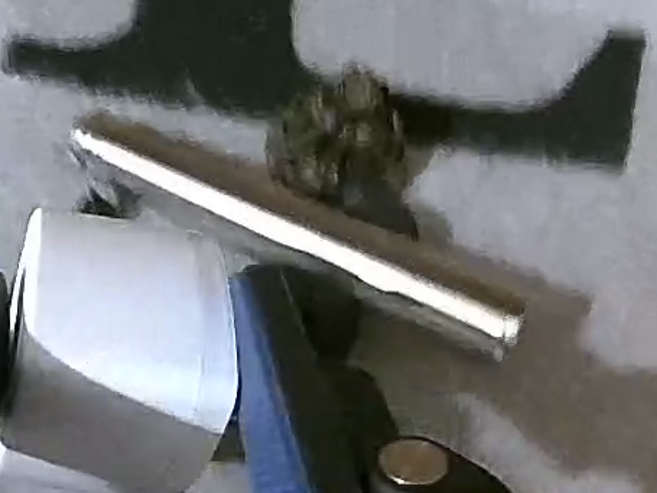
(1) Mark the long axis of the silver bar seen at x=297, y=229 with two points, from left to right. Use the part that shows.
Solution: x=74, y=126 and x=520, y=329
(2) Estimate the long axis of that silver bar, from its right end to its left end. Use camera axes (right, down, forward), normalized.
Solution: x=-0.88, y=-0.40, z=0.24
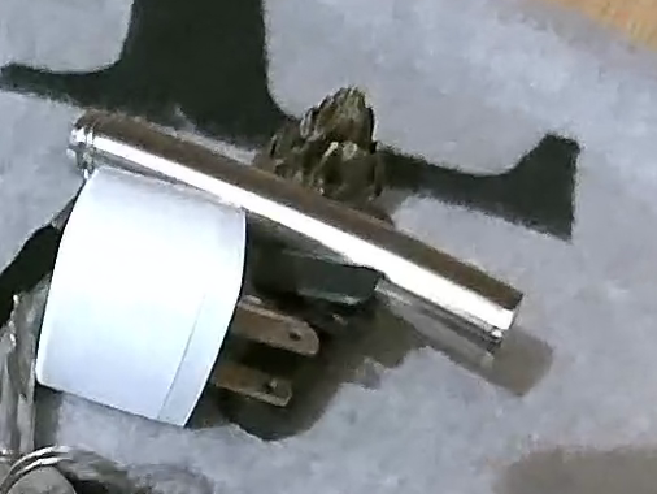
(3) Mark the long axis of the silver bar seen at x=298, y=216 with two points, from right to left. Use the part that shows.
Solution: x=510, y=328 and x=77, y=120
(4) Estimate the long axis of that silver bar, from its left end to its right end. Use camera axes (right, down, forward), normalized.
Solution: x=0.87, y=0.42, z=-0.26
